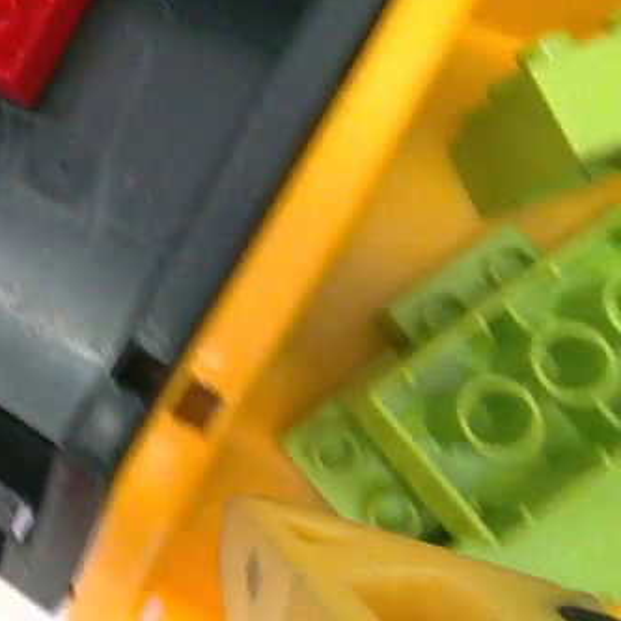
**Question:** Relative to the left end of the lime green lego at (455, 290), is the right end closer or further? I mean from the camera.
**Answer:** Further.

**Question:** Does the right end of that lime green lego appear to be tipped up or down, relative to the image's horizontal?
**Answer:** Up.

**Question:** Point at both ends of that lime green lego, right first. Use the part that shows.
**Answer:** (527, 238) and (388, 337)

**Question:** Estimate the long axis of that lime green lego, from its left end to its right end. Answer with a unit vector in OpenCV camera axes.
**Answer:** (0.78, -0.60, 0.17)

